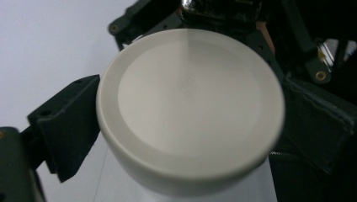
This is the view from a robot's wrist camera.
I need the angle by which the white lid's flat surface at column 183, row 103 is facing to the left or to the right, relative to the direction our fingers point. 0 degrees.
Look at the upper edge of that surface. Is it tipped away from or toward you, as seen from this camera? Away.
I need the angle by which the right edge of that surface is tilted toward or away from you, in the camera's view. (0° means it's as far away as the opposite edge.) 2 degrees away.
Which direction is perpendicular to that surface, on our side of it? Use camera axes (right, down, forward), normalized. (0.00, -0.39, -0.92)
